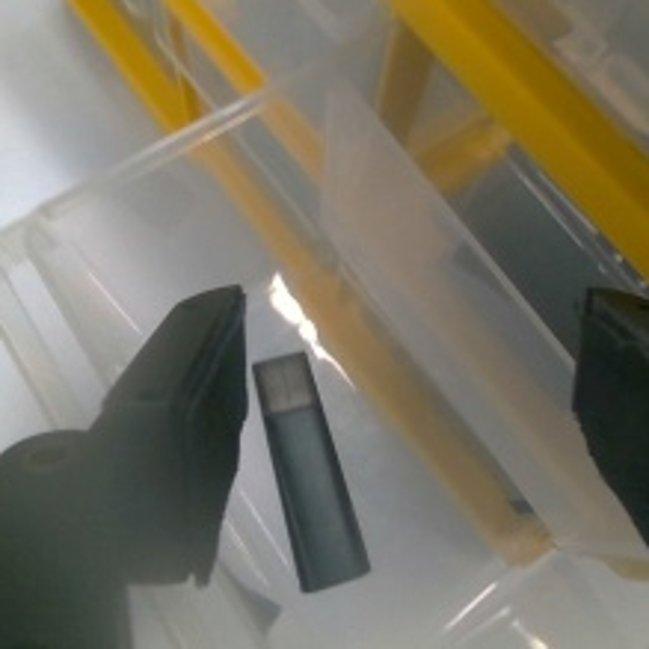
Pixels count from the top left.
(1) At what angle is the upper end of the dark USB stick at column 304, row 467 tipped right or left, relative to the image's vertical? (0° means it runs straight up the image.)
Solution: 14° left
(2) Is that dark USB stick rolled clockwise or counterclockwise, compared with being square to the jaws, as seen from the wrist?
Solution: counterclockwise
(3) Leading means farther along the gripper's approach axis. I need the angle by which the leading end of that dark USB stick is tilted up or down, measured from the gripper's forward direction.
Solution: 55° up
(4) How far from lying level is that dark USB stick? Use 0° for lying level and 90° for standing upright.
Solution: 3°
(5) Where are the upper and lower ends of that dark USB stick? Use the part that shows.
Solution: column 277, row 357 and column 333, row 586
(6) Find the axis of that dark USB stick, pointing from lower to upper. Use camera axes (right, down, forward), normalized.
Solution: x=-0.25, y=-0.94, z=0.24
